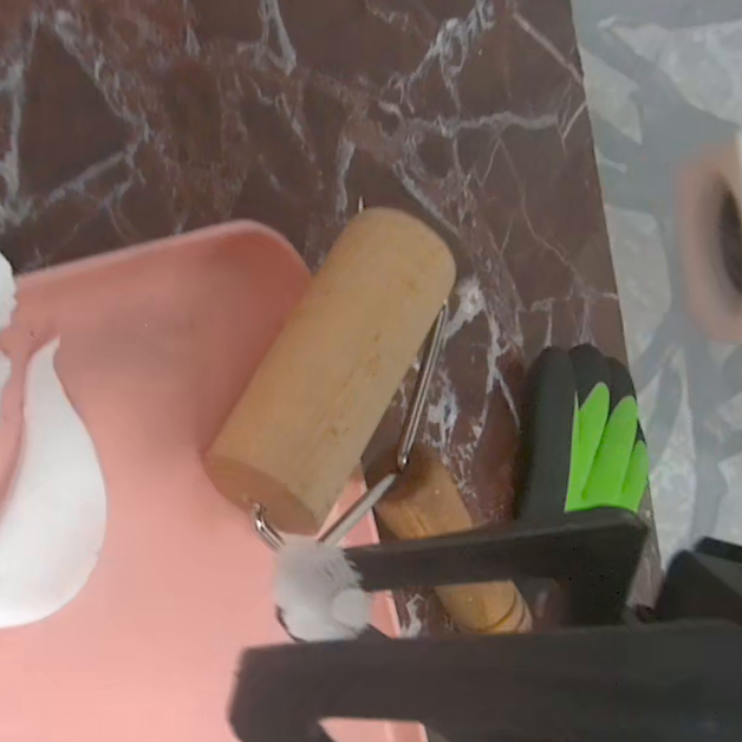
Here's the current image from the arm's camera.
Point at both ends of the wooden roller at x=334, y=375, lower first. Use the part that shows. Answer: x=255, y=517 and x=419, y=221
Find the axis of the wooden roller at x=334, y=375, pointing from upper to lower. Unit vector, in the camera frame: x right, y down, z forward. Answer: [-0.42, 0.77, -0.48]
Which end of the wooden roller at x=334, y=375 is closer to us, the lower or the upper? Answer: The lower end.
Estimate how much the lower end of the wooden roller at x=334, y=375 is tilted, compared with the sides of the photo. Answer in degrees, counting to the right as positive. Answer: -29
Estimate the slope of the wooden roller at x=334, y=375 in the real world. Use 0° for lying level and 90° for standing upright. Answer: 10°.
